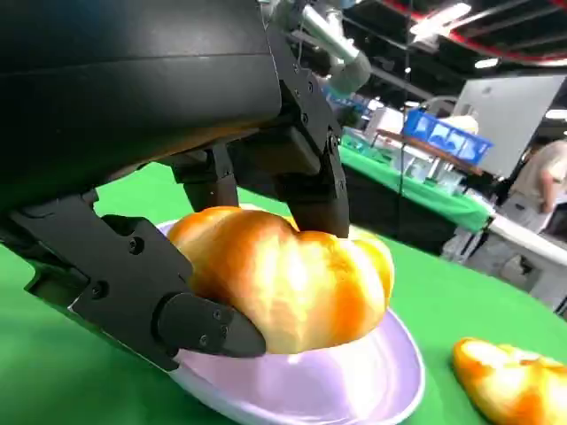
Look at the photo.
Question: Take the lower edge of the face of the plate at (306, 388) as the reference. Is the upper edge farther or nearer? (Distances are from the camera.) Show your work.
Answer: Normal (right, down, forward): [0.37, -0.89, -0.27]
Result: farther

